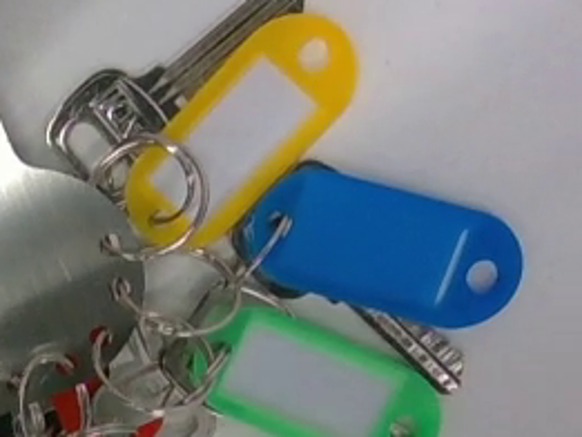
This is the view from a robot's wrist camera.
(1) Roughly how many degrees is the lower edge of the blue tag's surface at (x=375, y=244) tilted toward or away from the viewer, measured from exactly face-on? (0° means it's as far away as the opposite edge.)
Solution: Away by 3 degrees.
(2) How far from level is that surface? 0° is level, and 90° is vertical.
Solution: 4 degrees.
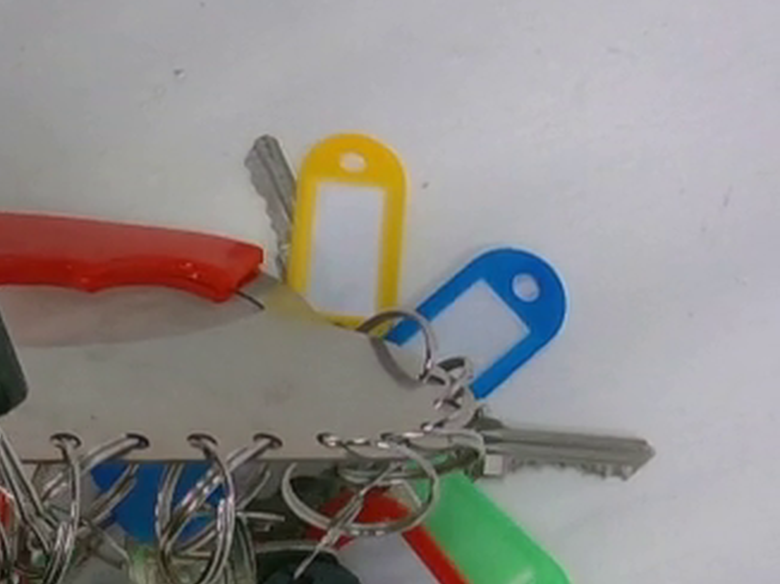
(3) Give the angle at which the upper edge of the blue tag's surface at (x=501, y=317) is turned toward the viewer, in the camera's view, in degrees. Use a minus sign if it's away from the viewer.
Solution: -22
